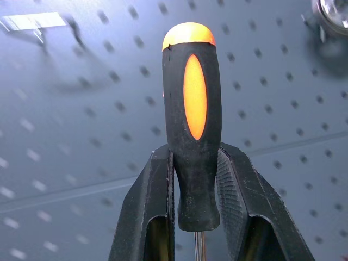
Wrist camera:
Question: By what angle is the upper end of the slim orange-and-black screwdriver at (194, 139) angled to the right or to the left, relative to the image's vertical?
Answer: left by 4 deg

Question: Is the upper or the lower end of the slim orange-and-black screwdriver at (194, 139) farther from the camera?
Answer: lower

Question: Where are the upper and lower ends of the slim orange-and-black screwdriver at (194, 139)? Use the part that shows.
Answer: (186, 22) and (201, 260)

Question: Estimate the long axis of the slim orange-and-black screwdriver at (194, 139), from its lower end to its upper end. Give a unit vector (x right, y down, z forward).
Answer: [-0.07, -0.99, -0.11]

